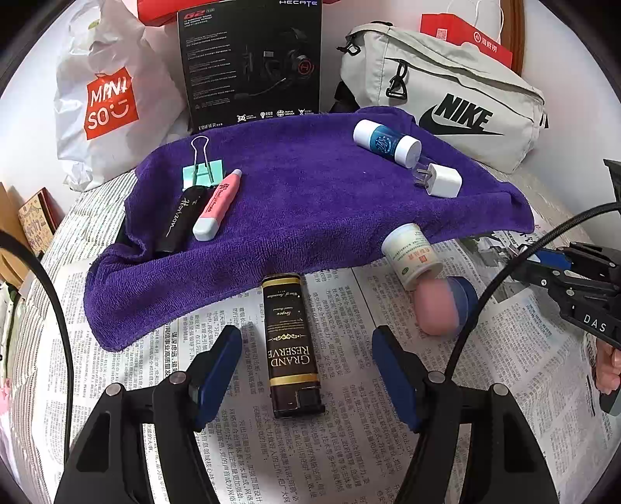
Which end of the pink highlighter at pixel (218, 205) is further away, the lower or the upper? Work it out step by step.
Ends: upper (239, 169); lower (199, 241)
Axis, lower to upper (right, down, forward): (0.08, -0.75, 0.65)
Result: upper
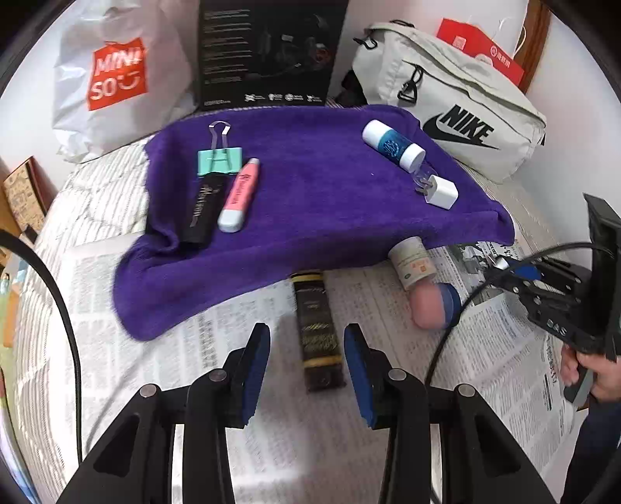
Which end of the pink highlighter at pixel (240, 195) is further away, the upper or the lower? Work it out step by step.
Ends: upper (255, 158); lower (226, 233)
Axis, lower to upper (right, down, forward): (0.07, -0.82, 0.56)
Result: upper
